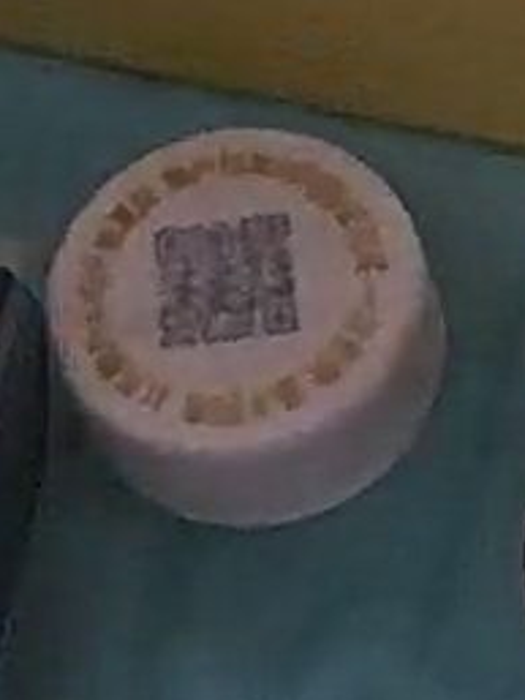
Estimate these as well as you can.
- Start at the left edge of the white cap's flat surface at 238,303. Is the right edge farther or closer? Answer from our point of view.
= Closer
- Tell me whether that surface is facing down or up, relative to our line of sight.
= Up
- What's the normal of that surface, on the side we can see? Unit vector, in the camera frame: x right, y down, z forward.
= x=-0.15, y=-0.39, z=-0.91
